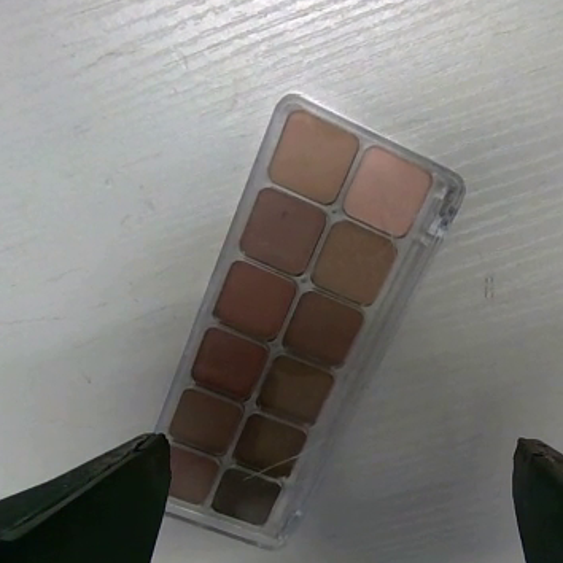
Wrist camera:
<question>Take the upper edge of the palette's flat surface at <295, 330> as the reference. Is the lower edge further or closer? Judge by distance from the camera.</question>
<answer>further</answer>
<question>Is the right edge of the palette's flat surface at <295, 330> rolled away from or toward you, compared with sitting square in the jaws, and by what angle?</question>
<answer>3 degrees away</answer>
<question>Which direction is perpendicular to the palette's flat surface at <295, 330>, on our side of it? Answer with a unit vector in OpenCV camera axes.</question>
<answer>(-0.08, 0.27, -0.96)</answer>
